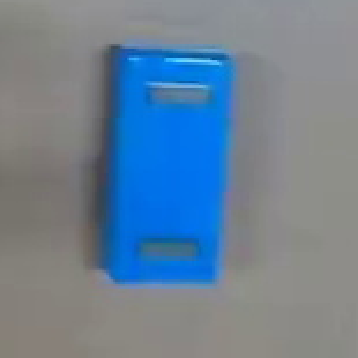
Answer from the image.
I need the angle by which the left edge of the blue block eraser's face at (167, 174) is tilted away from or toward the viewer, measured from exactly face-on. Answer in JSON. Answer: {"direction": "toward", "degrees": 7}
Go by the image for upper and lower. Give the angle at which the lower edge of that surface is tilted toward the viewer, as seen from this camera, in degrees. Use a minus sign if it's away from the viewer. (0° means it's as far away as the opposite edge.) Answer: -12
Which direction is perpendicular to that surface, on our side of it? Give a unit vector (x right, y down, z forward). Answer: [0.13, 0.21, -0.97]
